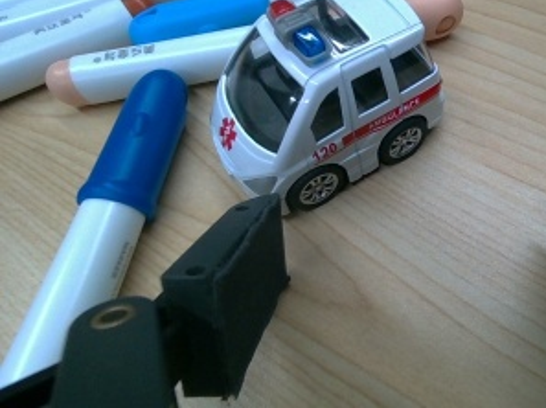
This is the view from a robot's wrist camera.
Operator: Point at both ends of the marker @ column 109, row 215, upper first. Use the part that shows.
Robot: column 175, row 75 and column 26, row 388
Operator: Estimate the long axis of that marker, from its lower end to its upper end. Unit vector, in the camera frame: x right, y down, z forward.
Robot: [0.20, -0.88, 0.44]
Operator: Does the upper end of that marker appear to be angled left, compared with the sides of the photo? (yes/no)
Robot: no
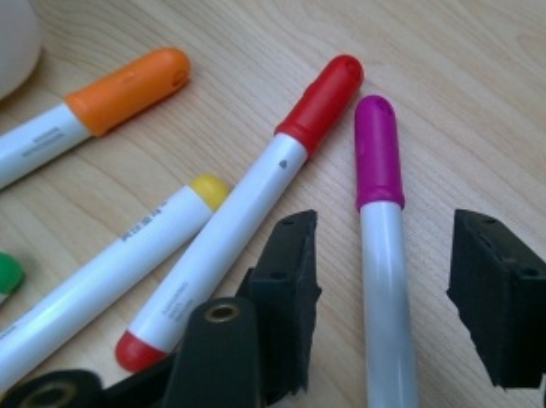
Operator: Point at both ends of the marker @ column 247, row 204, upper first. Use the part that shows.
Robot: column 356, row 59 and column 125, row 368
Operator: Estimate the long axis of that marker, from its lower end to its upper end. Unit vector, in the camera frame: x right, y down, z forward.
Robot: [0.56, -0.79, 0.25]
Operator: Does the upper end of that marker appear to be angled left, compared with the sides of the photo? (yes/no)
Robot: no
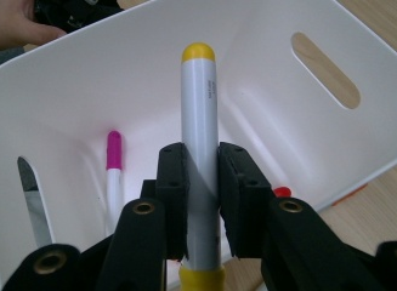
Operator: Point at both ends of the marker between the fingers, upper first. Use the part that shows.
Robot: column 198, row 43 and column 205, row 276
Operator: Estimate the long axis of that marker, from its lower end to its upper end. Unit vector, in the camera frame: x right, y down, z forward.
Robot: [-0.03, -0.98, 0.17]
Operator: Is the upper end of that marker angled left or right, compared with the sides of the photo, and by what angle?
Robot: left by 2 degrees
